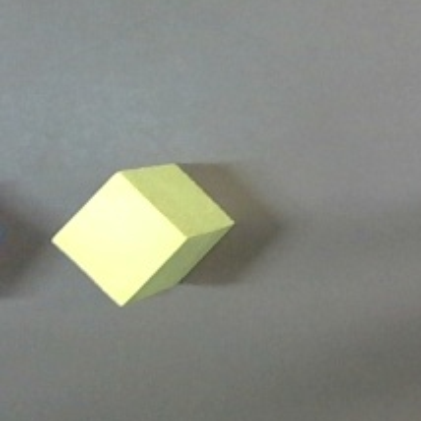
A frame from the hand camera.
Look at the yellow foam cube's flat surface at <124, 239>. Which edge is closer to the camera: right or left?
The right edge.
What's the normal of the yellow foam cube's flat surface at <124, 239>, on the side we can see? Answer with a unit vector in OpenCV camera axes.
x=-0.51, y=0.15, z=-0.85
